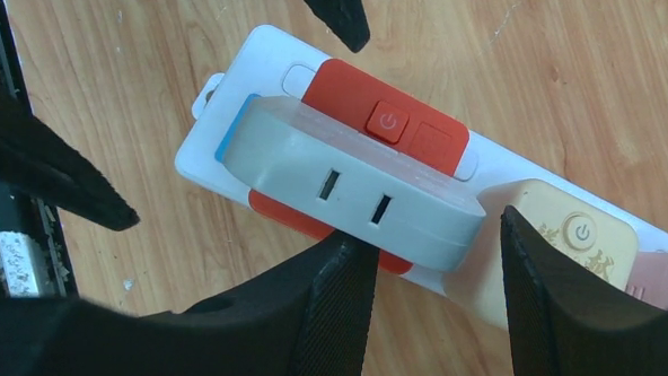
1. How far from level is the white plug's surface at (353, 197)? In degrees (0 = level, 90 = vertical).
18°.
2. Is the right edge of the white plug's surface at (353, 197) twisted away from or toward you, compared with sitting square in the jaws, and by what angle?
8° away from me.
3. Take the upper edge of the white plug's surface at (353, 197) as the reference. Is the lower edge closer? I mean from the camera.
No.
